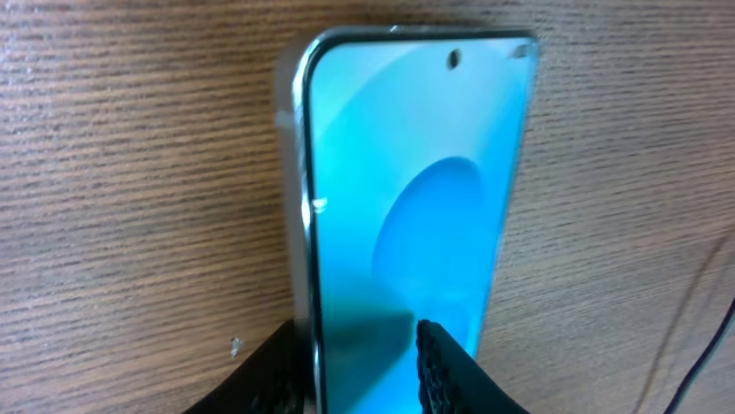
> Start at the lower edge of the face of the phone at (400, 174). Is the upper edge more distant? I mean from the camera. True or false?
False.
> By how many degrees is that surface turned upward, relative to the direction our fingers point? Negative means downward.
3
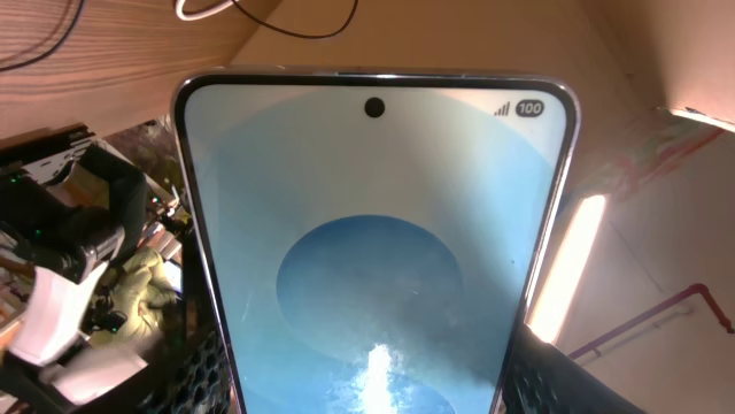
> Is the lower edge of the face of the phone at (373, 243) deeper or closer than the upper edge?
Deeper.
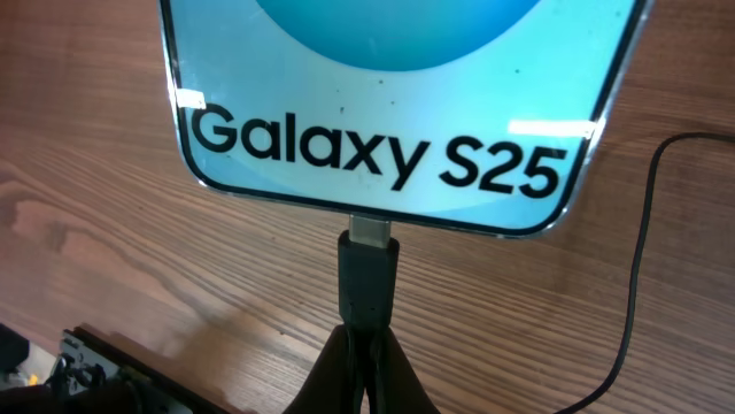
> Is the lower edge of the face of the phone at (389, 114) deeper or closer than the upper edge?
Deeper.
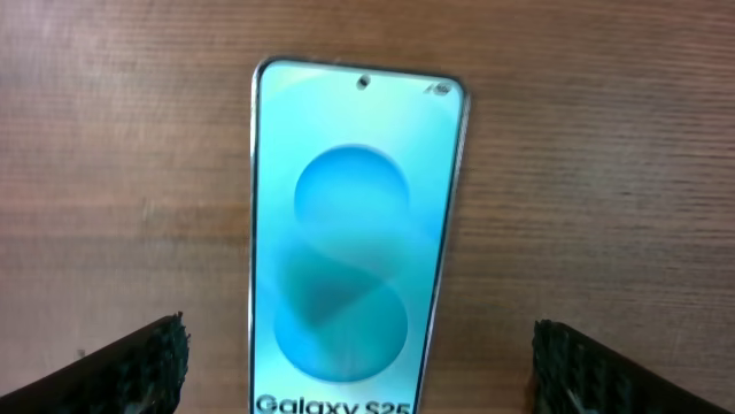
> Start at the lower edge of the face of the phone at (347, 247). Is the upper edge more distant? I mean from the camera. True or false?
False.
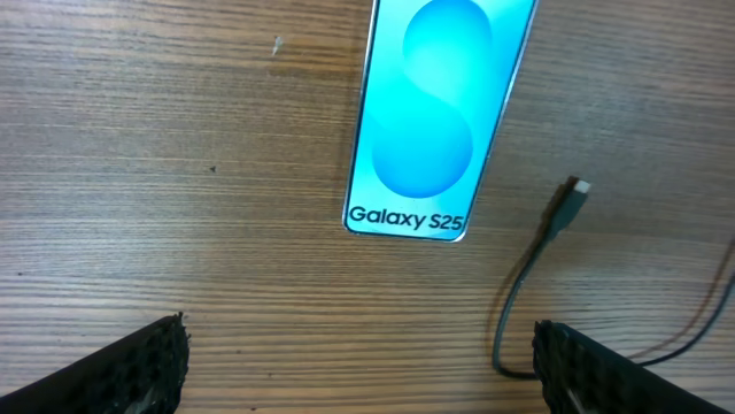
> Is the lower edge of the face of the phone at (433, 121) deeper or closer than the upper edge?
Deeper.
